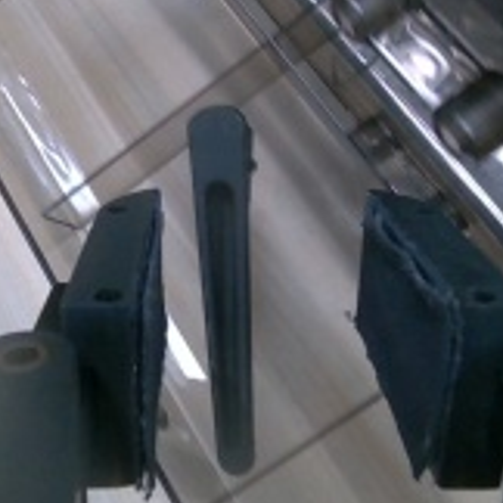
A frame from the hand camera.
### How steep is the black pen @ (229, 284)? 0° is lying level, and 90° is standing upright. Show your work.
Ends: upper (217, 106); lower (242, 473)
Axis, lower to upper (right, down, forward): (-0.07, -1.00, -0.06)
Up: (-0.17, -0.18, -0.97)
Result: 15 degrees

